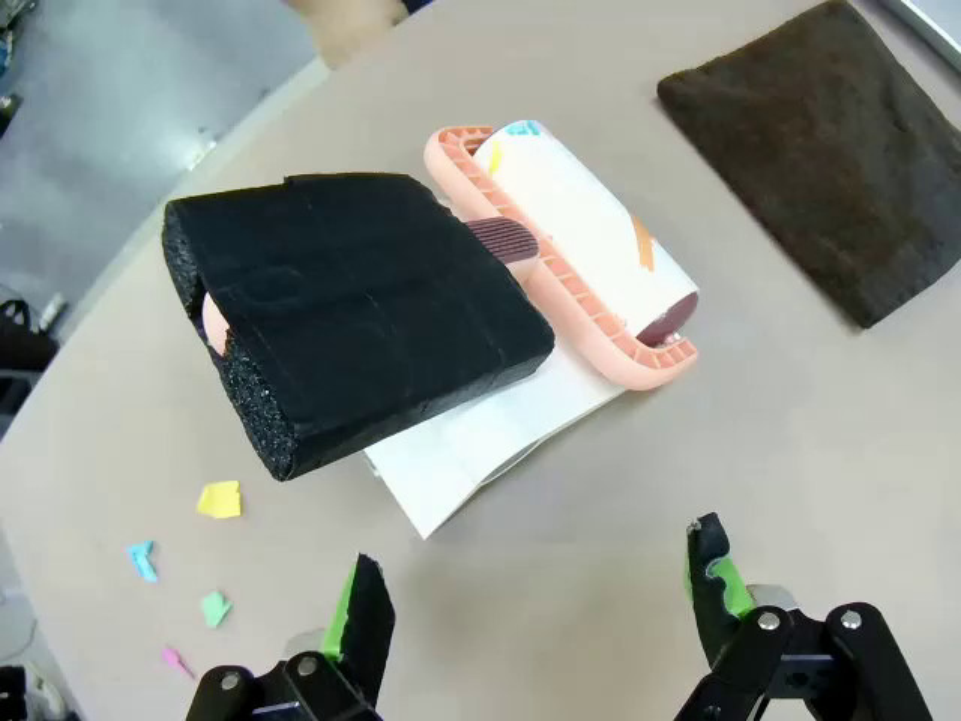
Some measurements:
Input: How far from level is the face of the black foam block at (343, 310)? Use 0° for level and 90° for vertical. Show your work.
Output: Normal (right, down, forward): [0.46, -0.54, -0.70]
Up: [-0.19, -0.19, -0.96]
Result: 46°
